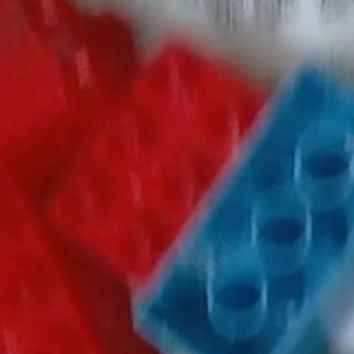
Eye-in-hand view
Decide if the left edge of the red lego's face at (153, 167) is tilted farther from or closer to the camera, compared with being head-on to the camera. Farther
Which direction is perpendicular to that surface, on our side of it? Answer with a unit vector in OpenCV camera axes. x=-0.55, y=-0.05, z=-0.83
